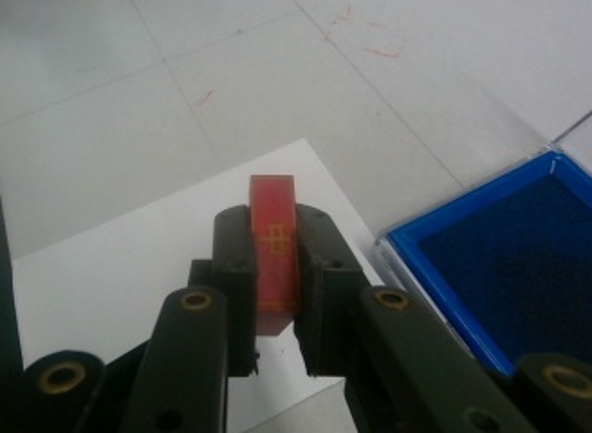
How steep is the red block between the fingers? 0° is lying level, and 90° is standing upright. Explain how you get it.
Ends: upper (x=272, y=175); lower (x=281, y=334)
Axis, lower to upper (right, down, forward): [-0.08, -0.89, 0.44]
Up: [0.04, -0.47, -0.88]
Result: 2°.
